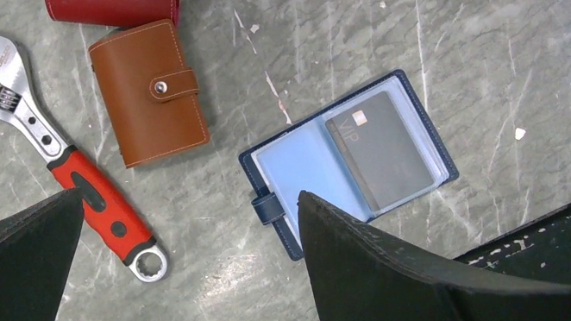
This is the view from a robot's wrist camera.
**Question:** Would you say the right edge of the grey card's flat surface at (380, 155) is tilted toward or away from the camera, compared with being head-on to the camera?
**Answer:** Away from the camera

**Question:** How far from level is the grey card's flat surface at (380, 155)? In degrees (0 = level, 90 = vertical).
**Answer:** 6°

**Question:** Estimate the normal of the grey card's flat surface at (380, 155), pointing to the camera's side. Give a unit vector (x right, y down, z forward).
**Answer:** (0.10, 0.09, -0.99)

